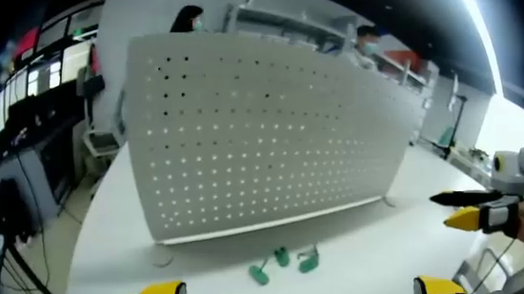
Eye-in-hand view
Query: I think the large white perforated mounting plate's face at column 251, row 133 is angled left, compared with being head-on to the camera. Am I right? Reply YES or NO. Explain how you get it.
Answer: Normal (right, down, forward): x=0.35, y=0.38, z=-0.86
Result: NO
